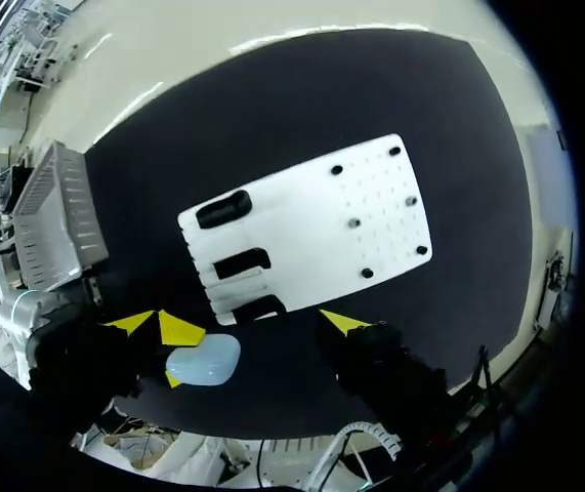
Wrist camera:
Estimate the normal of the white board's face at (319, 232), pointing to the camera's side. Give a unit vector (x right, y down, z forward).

x=-0.03, y=0.17, z=-0.99

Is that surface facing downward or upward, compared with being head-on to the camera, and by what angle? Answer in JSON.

{"direction": "down", "degrees": 6}

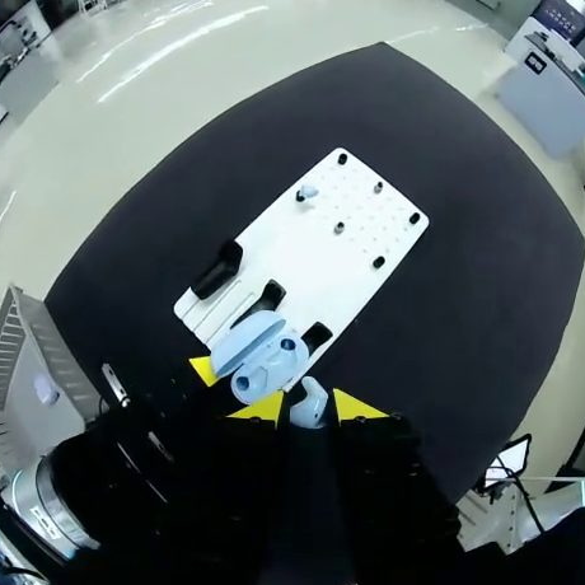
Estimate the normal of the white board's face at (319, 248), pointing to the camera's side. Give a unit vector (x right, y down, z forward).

x=0.00, y=-0.17, z=-0.98

